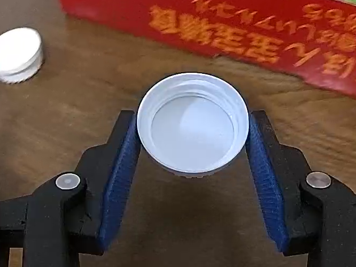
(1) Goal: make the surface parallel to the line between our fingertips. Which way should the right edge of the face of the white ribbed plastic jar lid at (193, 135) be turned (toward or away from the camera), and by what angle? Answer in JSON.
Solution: {"turn": "none", "degrees": 0}
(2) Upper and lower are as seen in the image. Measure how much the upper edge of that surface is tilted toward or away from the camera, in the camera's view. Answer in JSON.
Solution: {"direction": "away", "degrees": 26}
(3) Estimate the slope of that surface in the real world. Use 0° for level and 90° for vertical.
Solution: 5°
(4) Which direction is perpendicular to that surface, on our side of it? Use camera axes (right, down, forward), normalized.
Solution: [-0.03, -0.44, -0.90]
